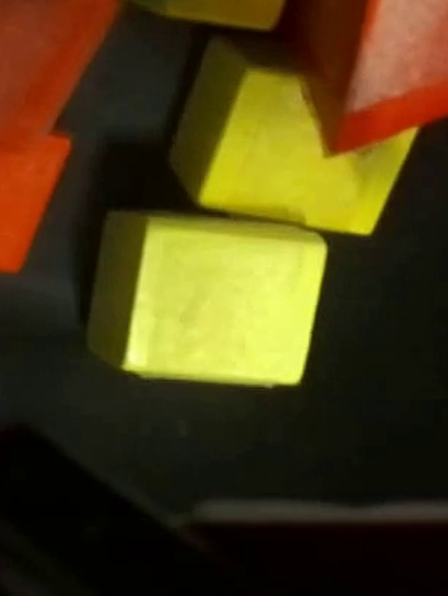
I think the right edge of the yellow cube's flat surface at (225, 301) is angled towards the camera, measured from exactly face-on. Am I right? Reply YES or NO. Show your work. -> Normal (right, down, forward): [0.25, 0.37, -0.89]
Result: NO
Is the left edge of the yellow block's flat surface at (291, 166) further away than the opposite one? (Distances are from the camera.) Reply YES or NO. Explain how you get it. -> Normal (right, down, forward): [0.26, 0.59, -0.76]
Result: NO
